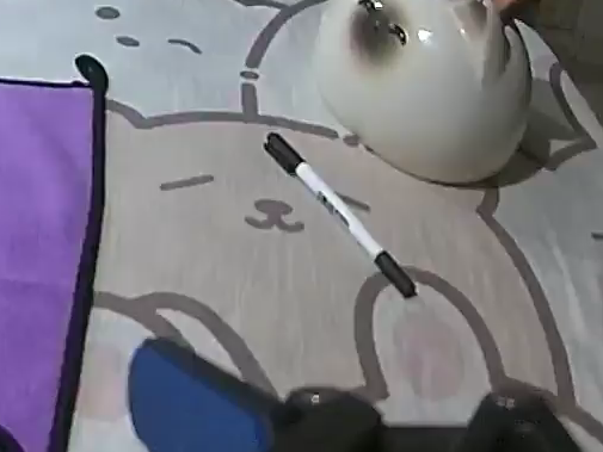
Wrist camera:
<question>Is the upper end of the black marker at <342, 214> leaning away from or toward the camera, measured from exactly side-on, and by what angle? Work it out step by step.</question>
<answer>Ends: upper <267, 135>; lower <414, 295>
Axis, lower to upper (right, down, forward): (-0.58, -0.63, 0.53)
Result: 31 deg away from the camera</answer>
